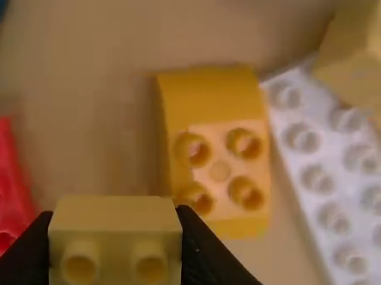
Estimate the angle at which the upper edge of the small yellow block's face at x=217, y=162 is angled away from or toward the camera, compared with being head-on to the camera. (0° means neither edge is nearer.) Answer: toward by 11 deg
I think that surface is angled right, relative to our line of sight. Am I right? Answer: yes
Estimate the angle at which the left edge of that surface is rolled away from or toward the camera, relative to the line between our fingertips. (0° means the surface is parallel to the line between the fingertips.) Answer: toward by 2 deg
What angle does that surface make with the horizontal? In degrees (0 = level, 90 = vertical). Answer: 7 deg
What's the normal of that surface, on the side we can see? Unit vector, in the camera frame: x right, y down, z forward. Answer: (0.26, 0.13, -0.96)
